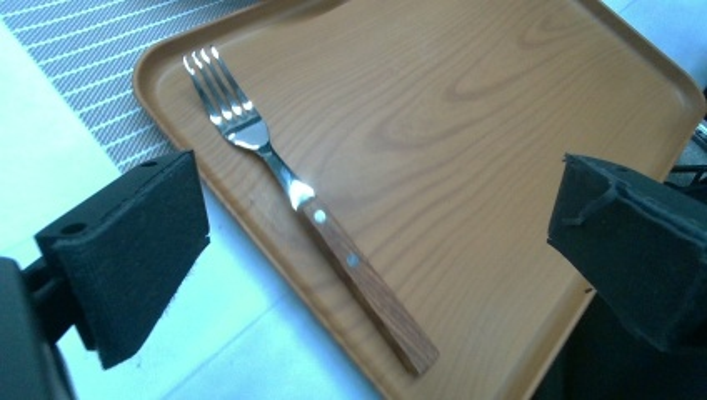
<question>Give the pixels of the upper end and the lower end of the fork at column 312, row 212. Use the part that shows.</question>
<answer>column 189, row 52 and column 431, row 366</answer>
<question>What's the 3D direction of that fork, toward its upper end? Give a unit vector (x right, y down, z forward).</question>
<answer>[-0.62, -0.77, 0.16]</answer>
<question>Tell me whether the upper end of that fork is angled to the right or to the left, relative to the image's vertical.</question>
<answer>To the left</answer>
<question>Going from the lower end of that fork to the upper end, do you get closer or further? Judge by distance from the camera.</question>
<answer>Further</answer>
